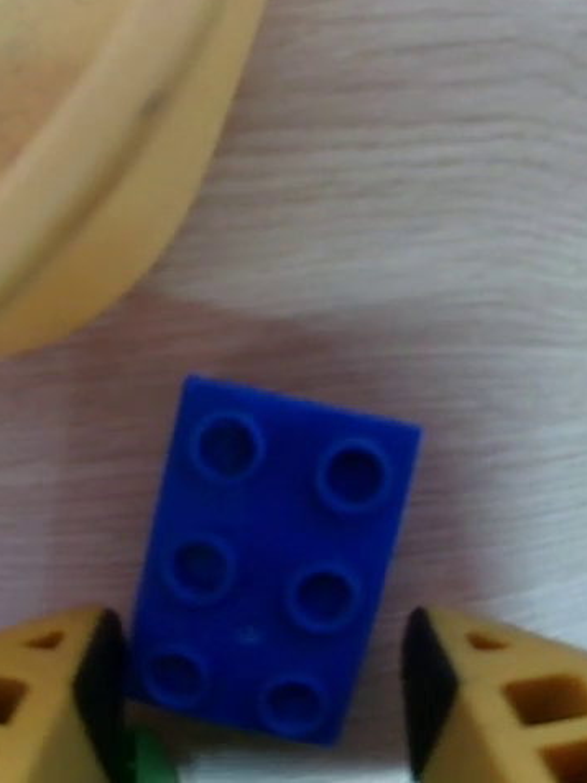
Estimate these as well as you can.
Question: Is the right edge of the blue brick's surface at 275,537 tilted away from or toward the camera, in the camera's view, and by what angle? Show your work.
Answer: Normal (right, down, forward): x=-0.07, y=-0.02, z=-1.00
Result: toward by 5°

